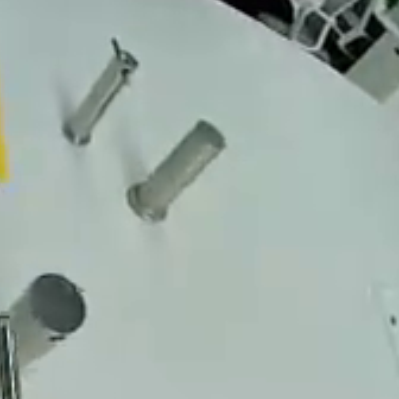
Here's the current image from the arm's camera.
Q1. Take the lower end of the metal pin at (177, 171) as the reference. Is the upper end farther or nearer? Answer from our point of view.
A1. Nearer.

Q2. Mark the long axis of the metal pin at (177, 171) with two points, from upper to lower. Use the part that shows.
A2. (216, 128) and (137, 213)

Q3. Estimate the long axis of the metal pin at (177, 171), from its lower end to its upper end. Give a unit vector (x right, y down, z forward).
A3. x=0.63, y=-0.58, z=-0.52

